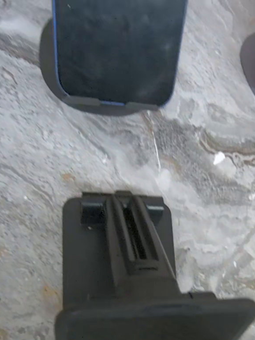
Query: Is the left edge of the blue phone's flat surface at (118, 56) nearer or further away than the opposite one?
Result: Nearer
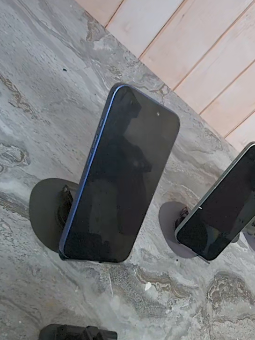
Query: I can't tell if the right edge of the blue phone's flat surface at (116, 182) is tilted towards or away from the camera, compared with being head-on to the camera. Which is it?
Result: Away from the camera
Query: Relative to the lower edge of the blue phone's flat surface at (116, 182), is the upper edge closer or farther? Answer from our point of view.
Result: Closer
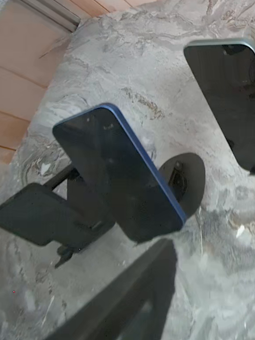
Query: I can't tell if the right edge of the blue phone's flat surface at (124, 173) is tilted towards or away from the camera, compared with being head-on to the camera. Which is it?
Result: Towards the camera
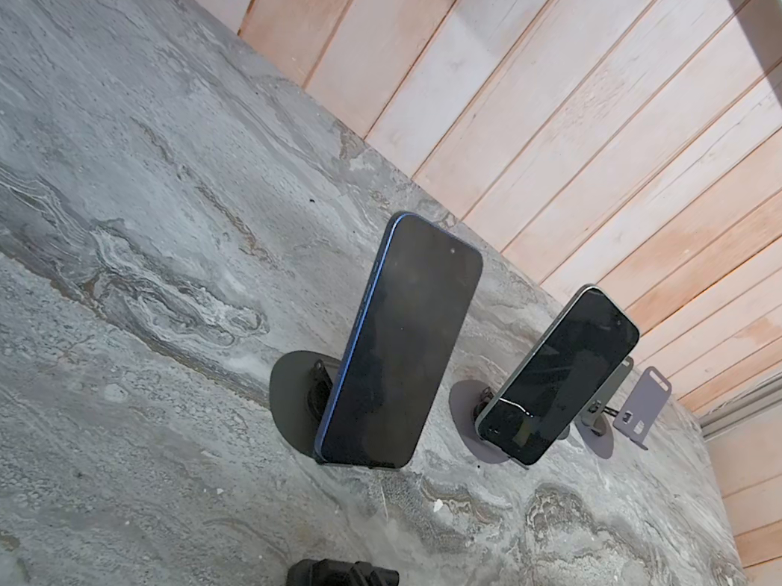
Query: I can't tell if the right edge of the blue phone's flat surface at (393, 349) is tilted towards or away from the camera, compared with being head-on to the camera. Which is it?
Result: Away from the camera
